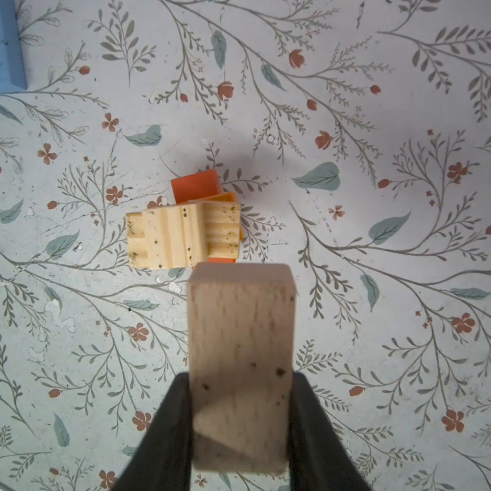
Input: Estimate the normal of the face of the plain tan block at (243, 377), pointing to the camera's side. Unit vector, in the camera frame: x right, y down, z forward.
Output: [0.01, 0.24, -0.97]
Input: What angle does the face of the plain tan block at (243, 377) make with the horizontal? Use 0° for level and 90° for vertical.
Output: 4°
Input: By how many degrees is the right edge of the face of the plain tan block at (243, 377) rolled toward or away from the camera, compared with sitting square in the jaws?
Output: toward by 1°
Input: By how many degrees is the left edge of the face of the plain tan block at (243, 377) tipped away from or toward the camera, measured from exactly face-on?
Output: 0°
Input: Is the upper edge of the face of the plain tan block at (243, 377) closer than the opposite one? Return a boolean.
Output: true
